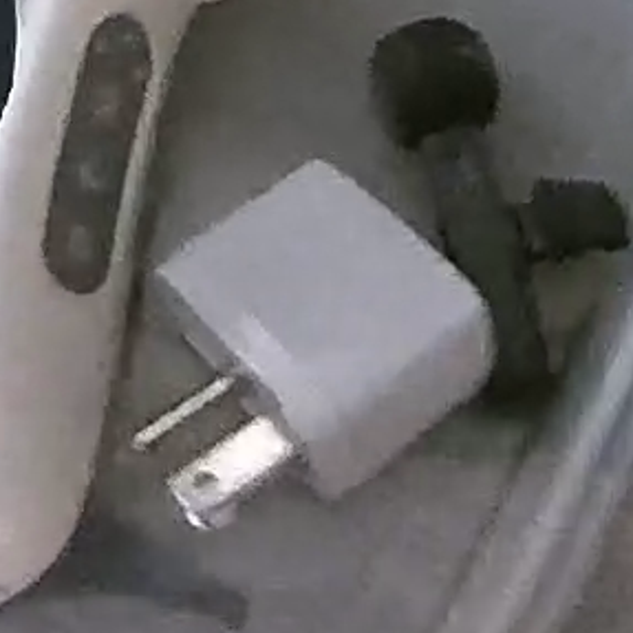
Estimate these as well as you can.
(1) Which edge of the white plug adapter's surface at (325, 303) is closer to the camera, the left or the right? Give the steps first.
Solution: Normal (right, down, forward): (-0.14, -0.47, -0.87)
Result: the right edge
